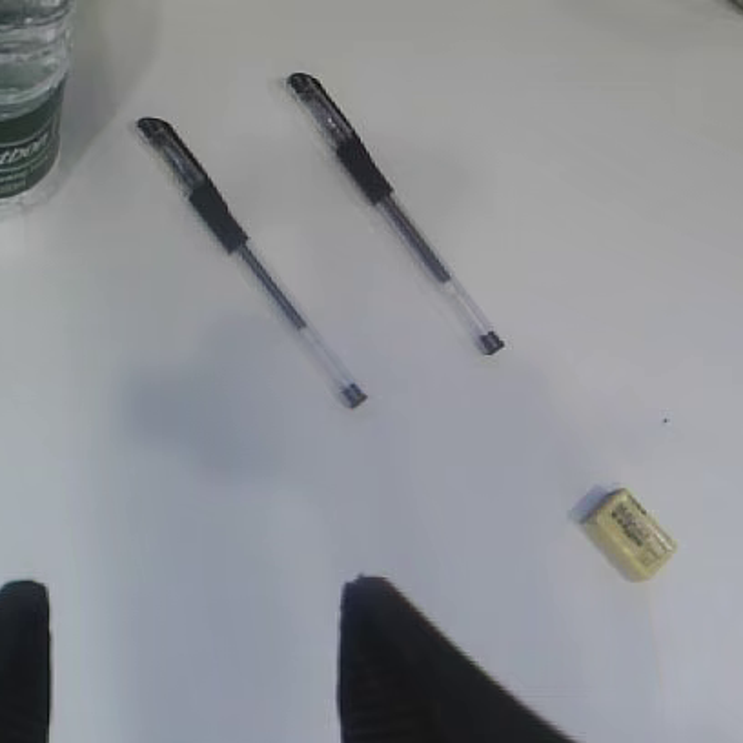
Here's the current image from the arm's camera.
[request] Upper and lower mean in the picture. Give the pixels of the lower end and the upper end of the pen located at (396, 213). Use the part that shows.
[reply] (497, 351) and (295, 73)
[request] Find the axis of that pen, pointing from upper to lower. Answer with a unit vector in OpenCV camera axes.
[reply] x=0.58, y=0.82, z=0.03
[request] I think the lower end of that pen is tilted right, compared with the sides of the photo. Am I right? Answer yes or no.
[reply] Yes.
